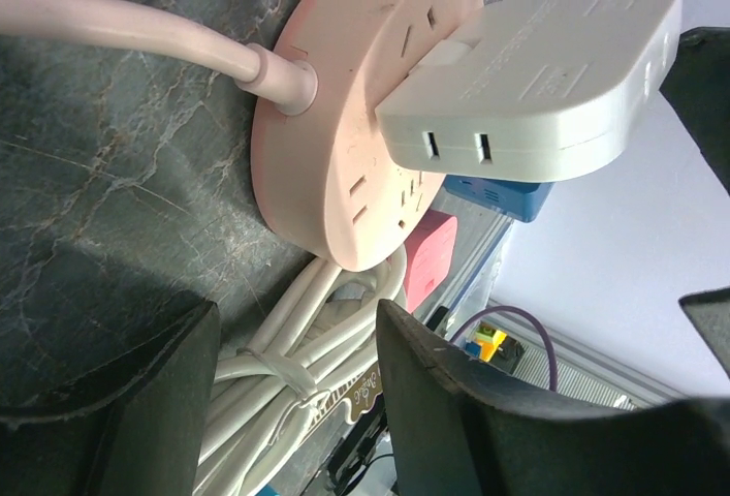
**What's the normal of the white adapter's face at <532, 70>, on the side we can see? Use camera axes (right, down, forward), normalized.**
x=-0.31, y=-0.70, z=-0.65

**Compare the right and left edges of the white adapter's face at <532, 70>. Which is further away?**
Left

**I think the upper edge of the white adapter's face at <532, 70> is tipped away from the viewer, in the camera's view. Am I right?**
Yes

